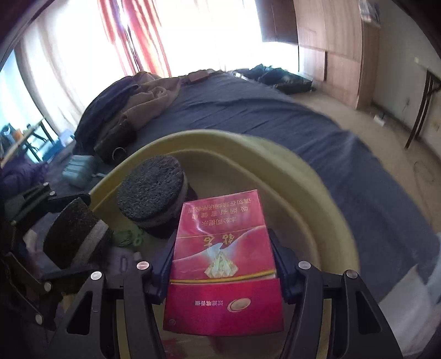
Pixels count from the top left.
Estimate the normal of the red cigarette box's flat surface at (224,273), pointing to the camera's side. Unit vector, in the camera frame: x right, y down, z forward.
(-0.17, -0.74, -0.65)
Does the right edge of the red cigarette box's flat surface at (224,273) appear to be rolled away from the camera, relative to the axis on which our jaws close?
no
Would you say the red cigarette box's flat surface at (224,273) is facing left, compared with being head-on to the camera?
yes
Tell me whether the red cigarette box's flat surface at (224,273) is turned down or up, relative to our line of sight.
up
